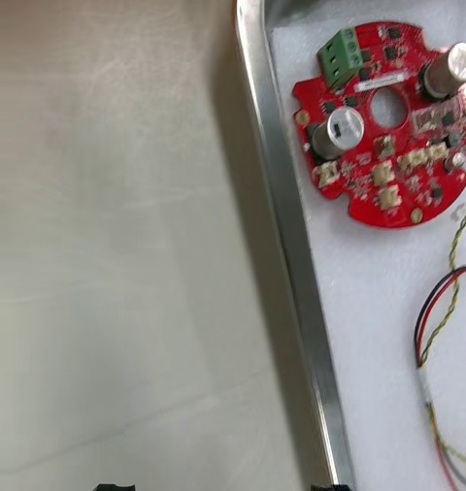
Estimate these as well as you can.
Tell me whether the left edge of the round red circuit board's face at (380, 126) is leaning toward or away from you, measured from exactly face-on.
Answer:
toward
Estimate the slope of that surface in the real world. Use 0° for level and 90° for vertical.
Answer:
11°
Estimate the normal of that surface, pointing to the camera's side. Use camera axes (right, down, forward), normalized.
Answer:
[0.17, -0.06, -0.98]
